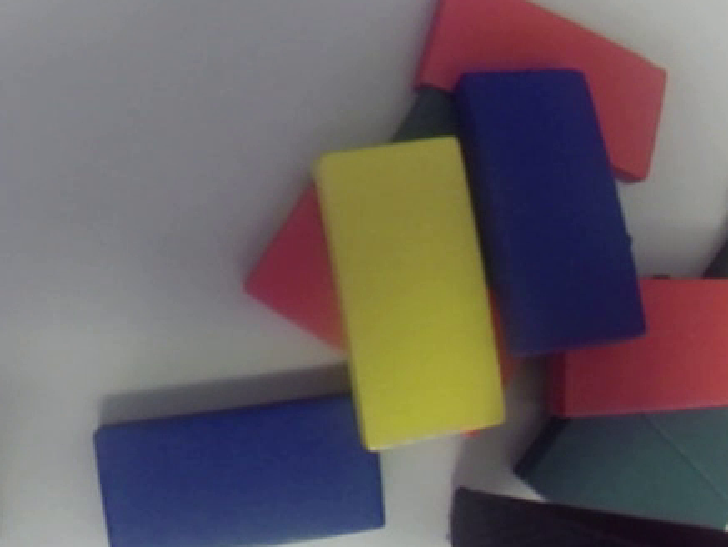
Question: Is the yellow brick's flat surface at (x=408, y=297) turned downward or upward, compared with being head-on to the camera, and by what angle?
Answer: 0 degrees.

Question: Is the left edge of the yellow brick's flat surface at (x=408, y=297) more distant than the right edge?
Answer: Nope.

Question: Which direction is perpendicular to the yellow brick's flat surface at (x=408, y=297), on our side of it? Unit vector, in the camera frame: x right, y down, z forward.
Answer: (0.15, -0.03, -0.99)

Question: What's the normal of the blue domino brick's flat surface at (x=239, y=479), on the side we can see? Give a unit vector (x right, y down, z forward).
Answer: (0.18, -0.02, -0.98)

